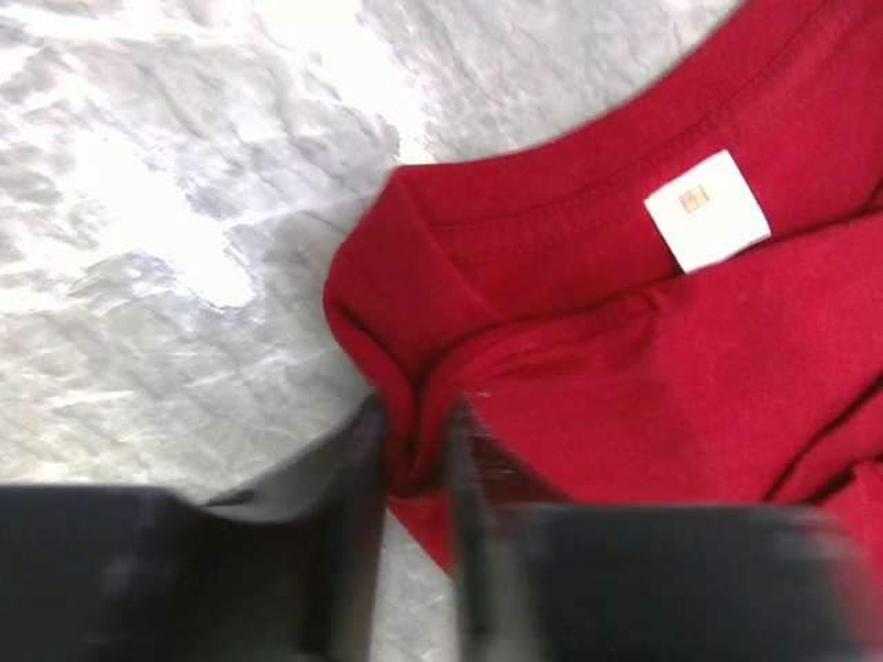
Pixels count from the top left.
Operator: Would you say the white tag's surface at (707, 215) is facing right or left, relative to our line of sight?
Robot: Right.
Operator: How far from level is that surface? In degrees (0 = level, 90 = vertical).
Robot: 4 deg.
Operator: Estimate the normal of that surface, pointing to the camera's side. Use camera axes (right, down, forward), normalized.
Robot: x=0.14, y=0.25, z=-0.96
